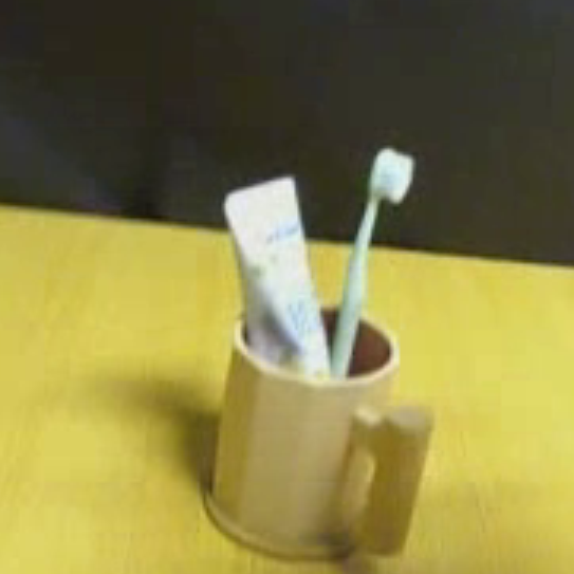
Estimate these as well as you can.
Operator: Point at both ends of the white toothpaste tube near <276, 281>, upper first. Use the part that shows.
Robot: <255, 182> and <296, 380>
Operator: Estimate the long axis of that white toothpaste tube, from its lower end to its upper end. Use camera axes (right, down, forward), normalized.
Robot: x=-0.18, y=-0.98, z=-0.03
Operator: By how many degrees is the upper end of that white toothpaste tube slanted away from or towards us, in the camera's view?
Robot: towards us by 1 deg
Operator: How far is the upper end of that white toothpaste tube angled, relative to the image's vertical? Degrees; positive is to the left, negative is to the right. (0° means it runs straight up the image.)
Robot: 12
